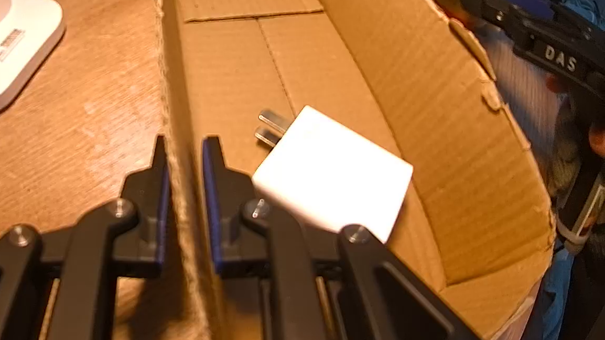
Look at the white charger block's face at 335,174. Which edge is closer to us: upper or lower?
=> lower
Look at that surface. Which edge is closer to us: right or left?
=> left
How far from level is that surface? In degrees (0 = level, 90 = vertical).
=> 5 deg
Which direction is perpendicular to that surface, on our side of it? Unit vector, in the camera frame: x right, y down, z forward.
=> [0.27, -0.46, -0.85]
